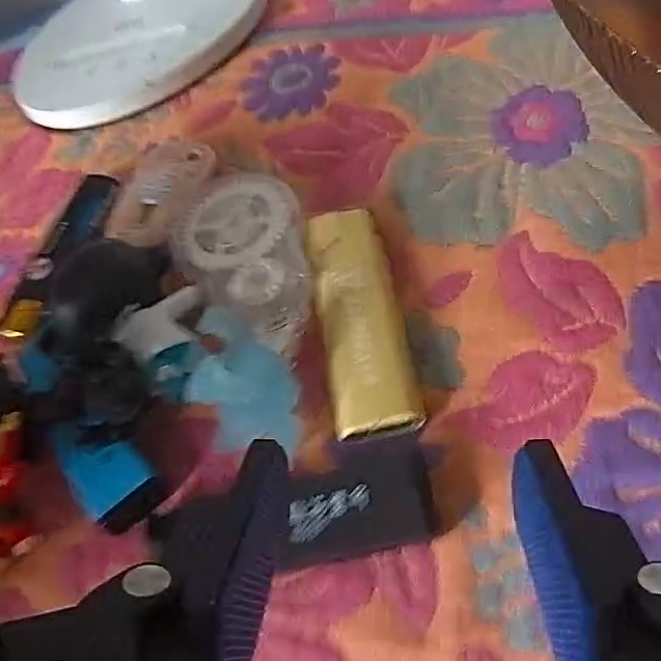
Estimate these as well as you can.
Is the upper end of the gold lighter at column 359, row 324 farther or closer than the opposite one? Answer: Farther
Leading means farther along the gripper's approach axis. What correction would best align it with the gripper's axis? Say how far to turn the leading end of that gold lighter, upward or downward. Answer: Turn it 41° down
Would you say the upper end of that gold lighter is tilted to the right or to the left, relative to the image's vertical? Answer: Left
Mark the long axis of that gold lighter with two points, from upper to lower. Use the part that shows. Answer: column 337, row 211 and column 382, row 437
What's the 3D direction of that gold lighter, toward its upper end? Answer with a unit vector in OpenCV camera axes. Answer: (-0.14, -0.84, 0.52)
